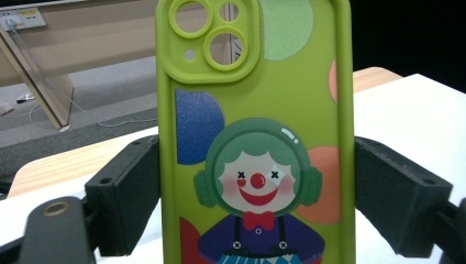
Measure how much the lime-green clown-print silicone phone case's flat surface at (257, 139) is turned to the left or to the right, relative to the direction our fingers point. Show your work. Normal (right, down, forward): (-0.05, 0.00, -1.00)
Fingers: (0.00, -0.30, 0.95)
Result: Left by 3 degrees
